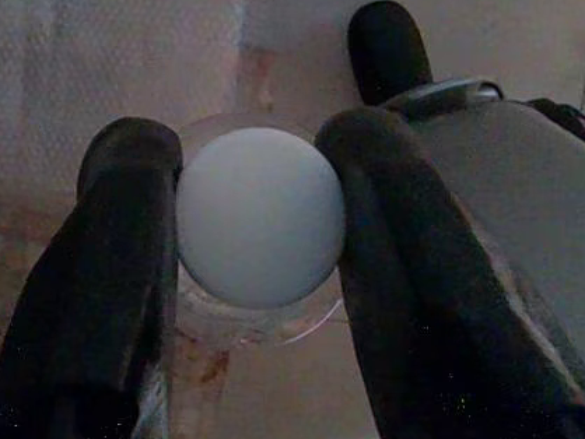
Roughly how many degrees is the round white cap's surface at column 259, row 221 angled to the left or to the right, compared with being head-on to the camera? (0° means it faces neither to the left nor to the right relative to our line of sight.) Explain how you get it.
Normal (right, down, forward): [0.05, -0.02, -1.00]
Result: 0 degrees

